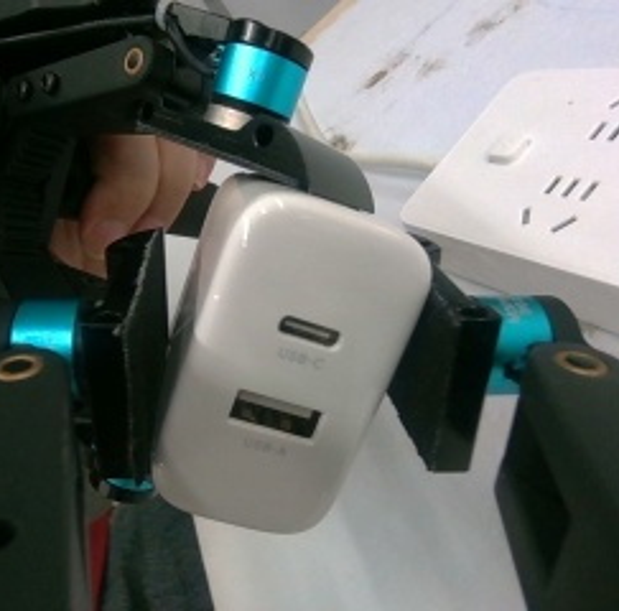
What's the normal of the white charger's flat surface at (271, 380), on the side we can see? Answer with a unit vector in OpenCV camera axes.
x=0.15, y=0.28, z=-0.95

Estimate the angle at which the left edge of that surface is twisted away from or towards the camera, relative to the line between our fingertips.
0°.

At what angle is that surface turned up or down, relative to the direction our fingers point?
2° up.

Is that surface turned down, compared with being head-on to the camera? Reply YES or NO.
YES

